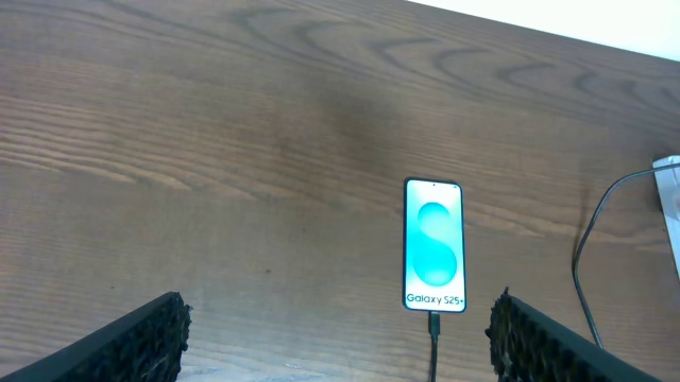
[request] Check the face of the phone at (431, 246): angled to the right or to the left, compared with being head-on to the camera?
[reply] to the right
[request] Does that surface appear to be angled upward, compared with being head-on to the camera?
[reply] yep
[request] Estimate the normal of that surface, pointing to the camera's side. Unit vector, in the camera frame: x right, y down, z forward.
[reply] (0.12, -0.29, -0.95)
